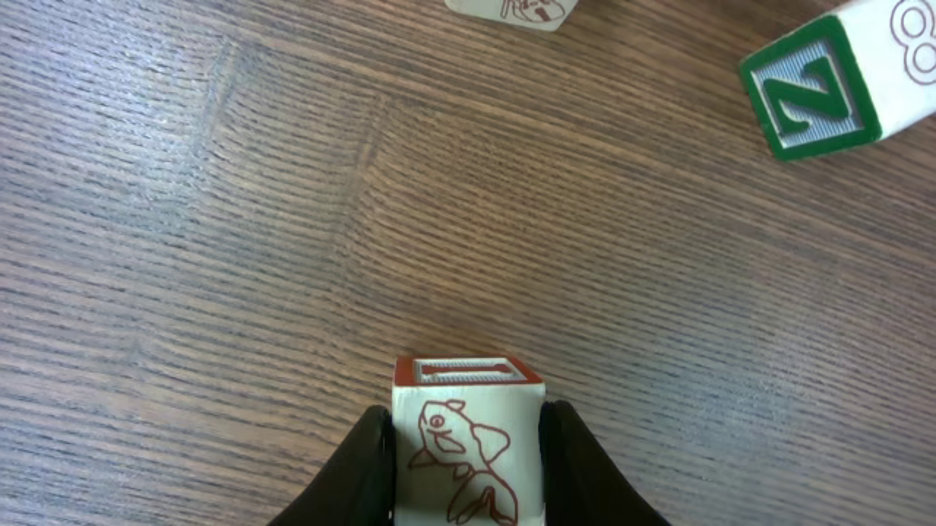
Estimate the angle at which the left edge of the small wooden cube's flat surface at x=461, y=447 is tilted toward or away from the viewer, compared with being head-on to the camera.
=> Toward the viewer by 5 deg
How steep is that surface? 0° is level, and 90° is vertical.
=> 3 deg
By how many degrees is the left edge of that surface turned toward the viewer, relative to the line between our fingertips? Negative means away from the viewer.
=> 6
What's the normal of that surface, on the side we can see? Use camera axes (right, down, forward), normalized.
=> x=0.10, y=0.03, z=-0.99
